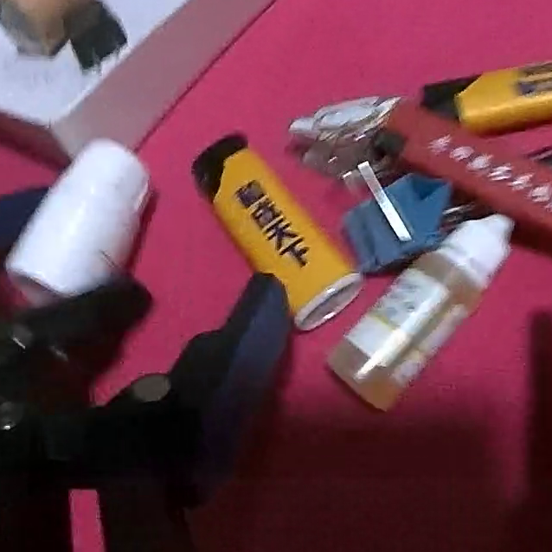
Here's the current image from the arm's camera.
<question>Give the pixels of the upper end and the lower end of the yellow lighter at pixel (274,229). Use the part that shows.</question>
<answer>(210,144) and (341,311)</answer>
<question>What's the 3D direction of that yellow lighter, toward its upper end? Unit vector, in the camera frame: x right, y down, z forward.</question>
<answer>[-0.50, -0.66, 0.57]</answer>
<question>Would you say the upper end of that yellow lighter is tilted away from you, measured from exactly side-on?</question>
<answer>yes</answer>
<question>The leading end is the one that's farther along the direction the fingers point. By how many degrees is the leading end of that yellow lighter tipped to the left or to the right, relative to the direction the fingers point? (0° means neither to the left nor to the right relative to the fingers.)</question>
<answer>44 degrees to the left</answer>
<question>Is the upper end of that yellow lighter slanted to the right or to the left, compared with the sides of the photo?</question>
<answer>to the left</answer>
